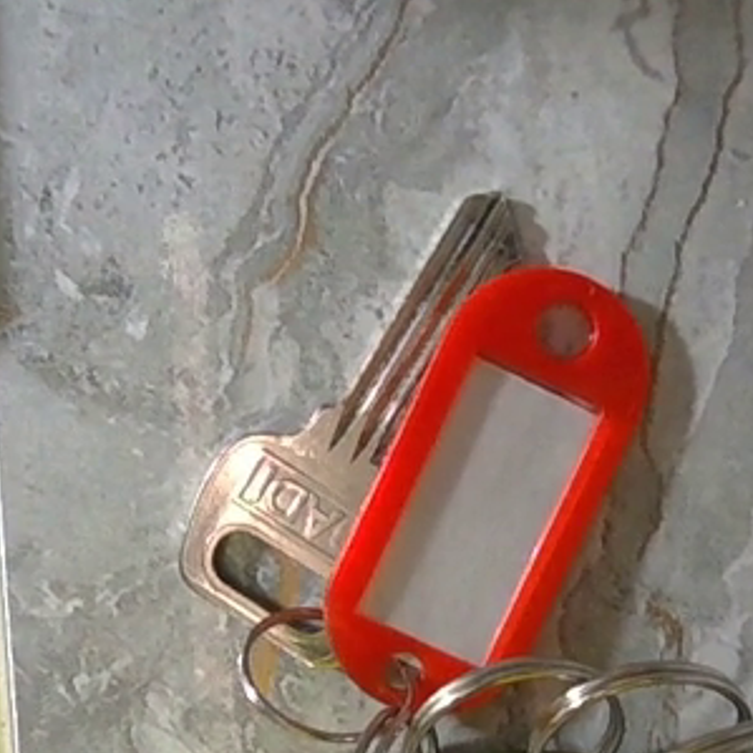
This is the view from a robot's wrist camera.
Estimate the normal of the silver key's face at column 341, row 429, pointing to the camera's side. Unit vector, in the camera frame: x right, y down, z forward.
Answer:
x=-0.15, y=-0.06, z=-0.99
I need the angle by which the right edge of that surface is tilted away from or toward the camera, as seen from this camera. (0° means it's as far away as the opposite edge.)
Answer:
Toward the camera by 11 degrees.
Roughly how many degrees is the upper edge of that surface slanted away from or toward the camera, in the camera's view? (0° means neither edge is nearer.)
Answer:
0 degrees.
